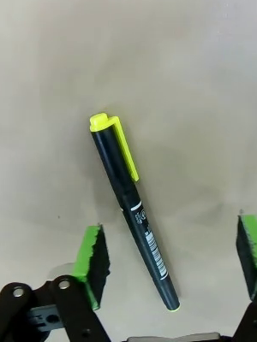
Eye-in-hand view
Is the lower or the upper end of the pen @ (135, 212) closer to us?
upper
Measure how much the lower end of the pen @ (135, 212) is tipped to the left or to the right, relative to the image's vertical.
right by 20°
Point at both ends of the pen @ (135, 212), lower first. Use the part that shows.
(172, 311) and (101, 113)
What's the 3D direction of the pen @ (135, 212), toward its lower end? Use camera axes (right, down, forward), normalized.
[0.29, 0.87, 0.40]
